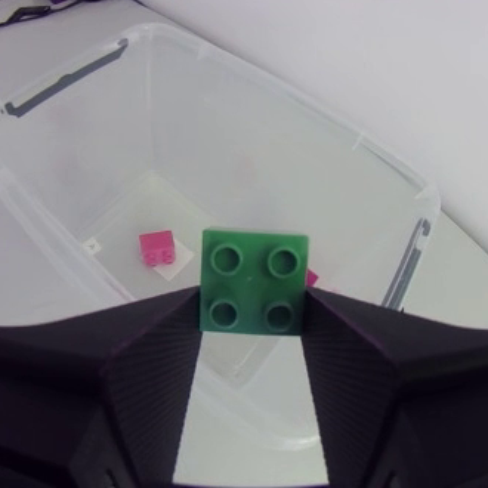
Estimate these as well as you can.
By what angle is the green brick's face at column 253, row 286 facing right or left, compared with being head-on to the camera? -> 0 degrees.
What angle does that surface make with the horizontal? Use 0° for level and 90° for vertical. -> 32 degrees.
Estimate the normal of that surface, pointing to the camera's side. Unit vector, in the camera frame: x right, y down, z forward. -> x=-0.03, y=0.06, z=-1.00
